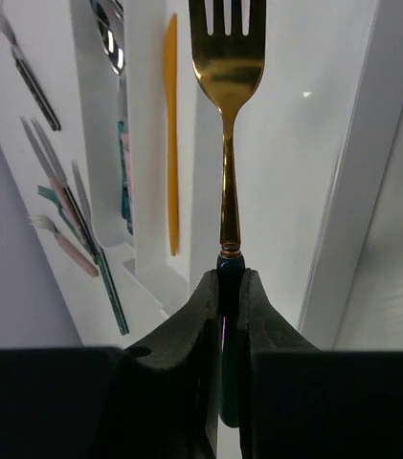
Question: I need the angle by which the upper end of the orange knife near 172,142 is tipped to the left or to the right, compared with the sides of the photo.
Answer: to the left by 1°

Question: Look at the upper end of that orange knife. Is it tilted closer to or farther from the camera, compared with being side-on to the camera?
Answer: closer to the camera

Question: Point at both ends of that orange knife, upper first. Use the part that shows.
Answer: 169,13 and 174,255

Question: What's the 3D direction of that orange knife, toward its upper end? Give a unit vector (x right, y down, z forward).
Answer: x=0.01, y=-0.90, z=-0.43

